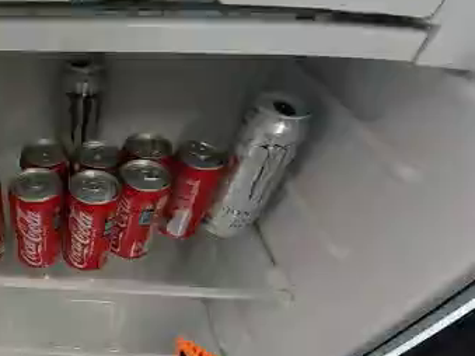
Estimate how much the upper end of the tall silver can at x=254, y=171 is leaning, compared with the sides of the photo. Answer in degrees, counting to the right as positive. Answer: 25
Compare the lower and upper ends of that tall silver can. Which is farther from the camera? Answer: the lower end
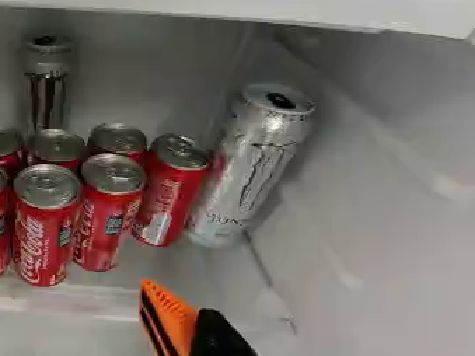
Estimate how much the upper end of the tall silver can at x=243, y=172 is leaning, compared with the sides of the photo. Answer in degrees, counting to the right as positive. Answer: 26
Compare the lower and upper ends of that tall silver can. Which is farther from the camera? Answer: the lower end
